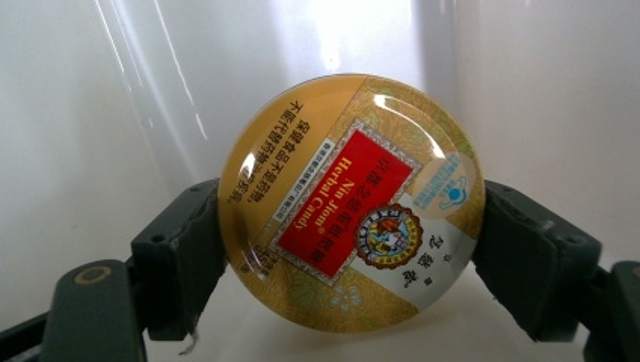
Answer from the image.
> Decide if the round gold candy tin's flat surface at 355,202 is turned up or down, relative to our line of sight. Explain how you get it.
Normal (right, down, forward): (-0.01, 0.22, -0.98)
Result: down
